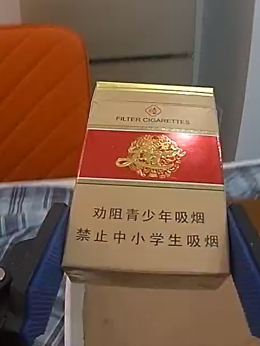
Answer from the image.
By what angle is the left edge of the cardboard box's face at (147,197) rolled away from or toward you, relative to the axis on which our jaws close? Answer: 0°
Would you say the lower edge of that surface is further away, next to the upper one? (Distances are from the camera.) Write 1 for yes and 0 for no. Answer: 0
